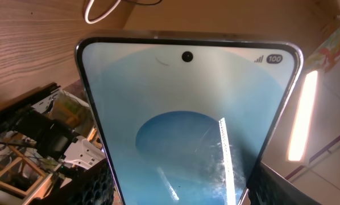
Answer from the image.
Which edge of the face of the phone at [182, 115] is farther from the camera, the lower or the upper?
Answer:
Lower
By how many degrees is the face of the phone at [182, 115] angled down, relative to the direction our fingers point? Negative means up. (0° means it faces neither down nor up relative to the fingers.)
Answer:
5
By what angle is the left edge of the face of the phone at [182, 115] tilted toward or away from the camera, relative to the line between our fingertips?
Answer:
Away by 2°
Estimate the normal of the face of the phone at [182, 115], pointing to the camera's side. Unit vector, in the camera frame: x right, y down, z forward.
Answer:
(-0.09, 0.51, -0.86)
